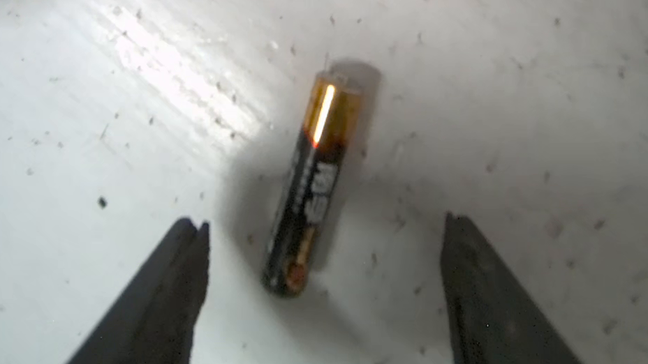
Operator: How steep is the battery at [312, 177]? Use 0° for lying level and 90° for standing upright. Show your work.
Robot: Ends: upper [343, 77]; lower [276, 294]
Axis, lower to upper (right, down, forward): (0.30, -0.84, -0.46)
Up: (-0.14, 0.41, -0.90)
Result: 1 degree
